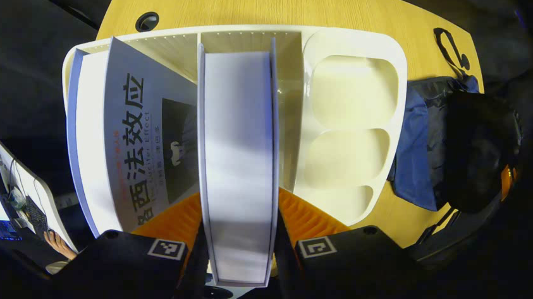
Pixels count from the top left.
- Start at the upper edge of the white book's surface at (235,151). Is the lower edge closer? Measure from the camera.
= No.
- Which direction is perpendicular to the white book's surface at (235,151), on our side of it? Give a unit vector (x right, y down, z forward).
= (0.10, 0.15, -0.98)
